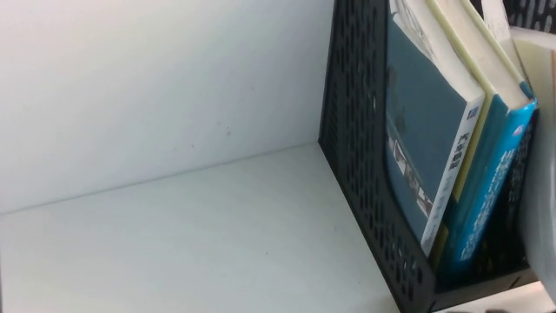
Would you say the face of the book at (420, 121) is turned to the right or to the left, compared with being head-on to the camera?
To the left
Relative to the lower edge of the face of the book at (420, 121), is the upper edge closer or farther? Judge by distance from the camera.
Closer
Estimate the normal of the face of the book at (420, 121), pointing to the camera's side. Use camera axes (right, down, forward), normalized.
x=-0.94, y=0.31, z=-0.15
